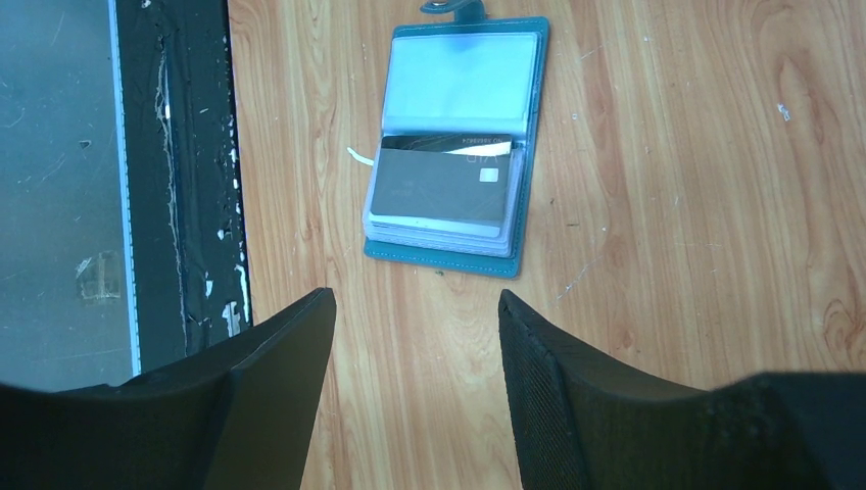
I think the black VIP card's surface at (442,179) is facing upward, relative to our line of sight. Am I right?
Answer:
yes
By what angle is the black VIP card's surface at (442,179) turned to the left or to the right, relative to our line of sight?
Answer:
left by 17°
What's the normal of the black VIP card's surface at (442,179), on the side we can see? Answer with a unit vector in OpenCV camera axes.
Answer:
(-0.30, -0.16, -0.94)
